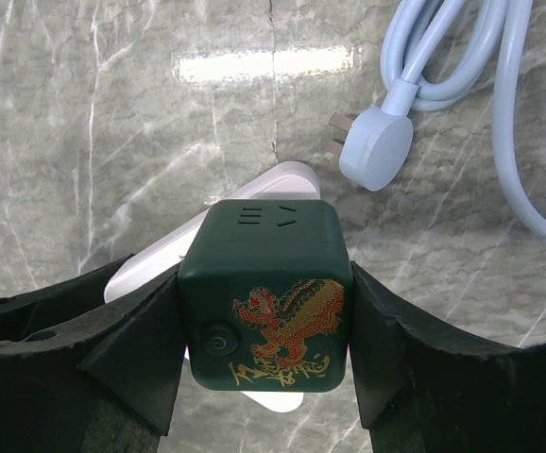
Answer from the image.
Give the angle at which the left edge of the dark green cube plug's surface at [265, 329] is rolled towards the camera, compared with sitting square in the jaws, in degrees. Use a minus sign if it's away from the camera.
-2
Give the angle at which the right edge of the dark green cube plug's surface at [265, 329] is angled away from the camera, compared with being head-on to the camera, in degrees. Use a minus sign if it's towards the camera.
-5
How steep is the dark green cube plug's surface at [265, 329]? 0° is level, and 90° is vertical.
16 degrees.
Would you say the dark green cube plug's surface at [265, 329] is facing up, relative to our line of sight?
No.
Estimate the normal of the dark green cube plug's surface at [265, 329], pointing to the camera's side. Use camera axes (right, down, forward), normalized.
[-0.06, 0.44, -0.89]
